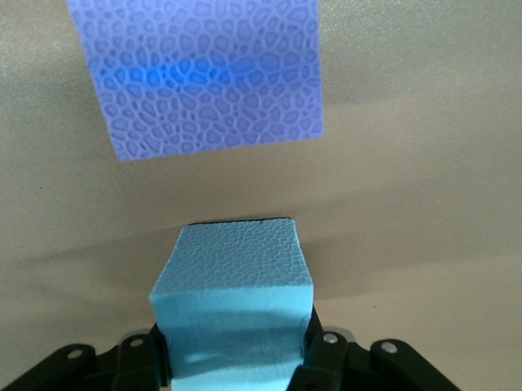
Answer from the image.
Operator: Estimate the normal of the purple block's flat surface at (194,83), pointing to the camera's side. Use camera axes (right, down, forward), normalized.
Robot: [0.07, 0.43, -0.90]
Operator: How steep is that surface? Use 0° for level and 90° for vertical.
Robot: 3°
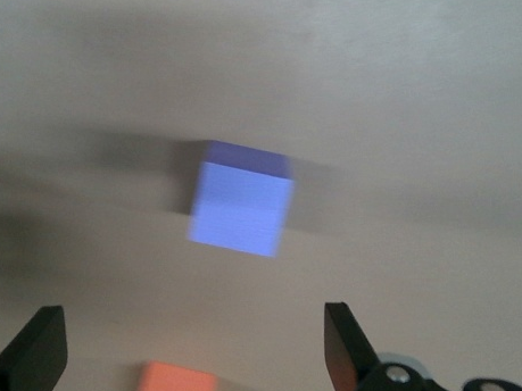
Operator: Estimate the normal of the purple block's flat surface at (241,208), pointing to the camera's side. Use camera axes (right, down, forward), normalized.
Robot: [0.04, 0.34, -0.94]
